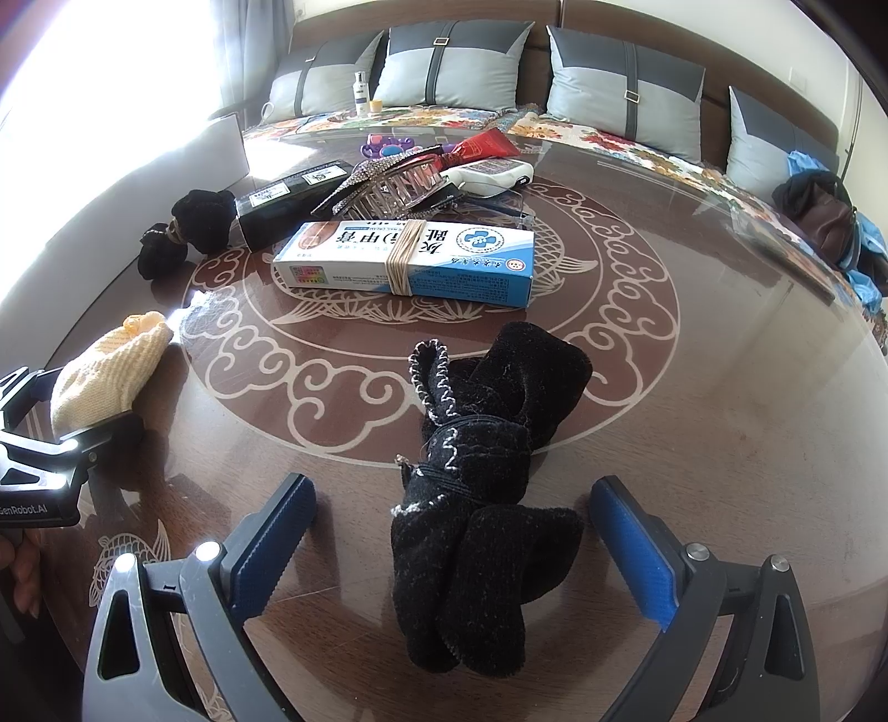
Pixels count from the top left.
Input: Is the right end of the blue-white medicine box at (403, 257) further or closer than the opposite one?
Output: Closer.
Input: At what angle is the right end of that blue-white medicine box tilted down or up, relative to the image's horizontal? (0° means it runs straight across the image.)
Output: Down by 4 deg.
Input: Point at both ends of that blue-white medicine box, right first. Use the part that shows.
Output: (534, 272) and (272, 254)
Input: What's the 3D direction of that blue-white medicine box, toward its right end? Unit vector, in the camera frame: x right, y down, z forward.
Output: (0.98, 0.15, -0.16)
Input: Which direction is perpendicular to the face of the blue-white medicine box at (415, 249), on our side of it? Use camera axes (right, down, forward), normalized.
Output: (-0.05, -0.57, -0.82)
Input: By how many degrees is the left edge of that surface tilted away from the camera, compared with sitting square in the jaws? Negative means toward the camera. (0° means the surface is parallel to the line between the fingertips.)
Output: 3
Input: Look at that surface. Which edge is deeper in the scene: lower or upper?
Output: Upper.
